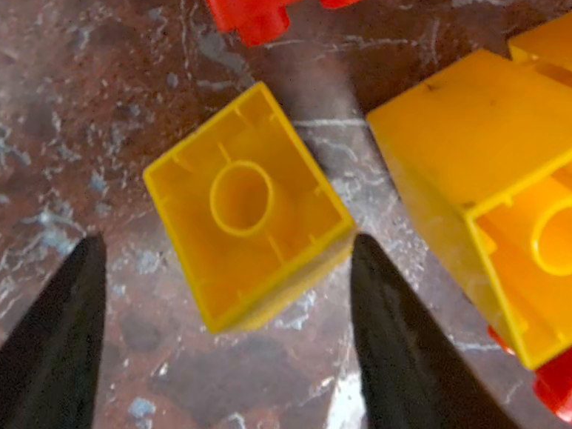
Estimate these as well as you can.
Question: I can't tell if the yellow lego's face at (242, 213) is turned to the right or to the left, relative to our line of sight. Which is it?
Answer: to the left

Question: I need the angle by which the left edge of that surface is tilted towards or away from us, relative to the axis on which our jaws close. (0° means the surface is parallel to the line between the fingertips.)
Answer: 18° away from us

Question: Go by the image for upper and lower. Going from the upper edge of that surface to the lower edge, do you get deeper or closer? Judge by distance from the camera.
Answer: closer

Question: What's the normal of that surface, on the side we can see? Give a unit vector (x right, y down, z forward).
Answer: x=-0.20, y=-0.14, z=-0.97

